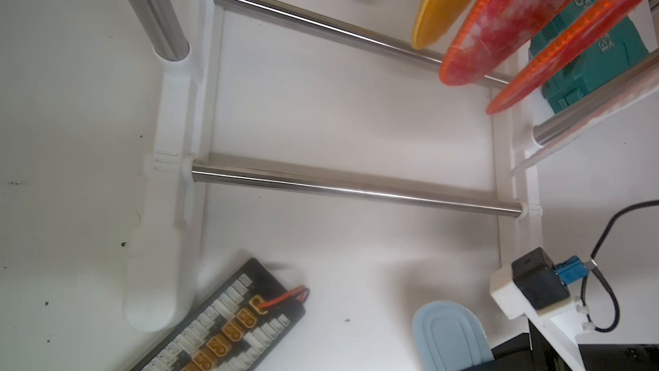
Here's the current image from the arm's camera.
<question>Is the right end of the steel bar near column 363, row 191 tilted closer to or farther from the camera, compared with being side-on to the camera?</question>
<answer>farther</answer>
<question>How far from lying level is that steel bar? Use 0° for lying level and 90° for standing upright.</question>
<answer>1 deg</answer>
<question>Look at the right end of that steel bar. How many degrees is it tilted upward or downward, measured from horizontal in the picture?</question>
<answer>7 deg down</answer>
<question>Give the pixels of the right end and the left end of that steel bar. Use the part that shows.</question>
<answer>column 522, row 211 and column 192, row 170</answer>
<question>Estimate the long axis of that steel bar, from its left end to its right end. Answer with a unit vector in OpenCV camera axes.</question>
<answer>x=0.99, y=0.10, z=0.12</answer>
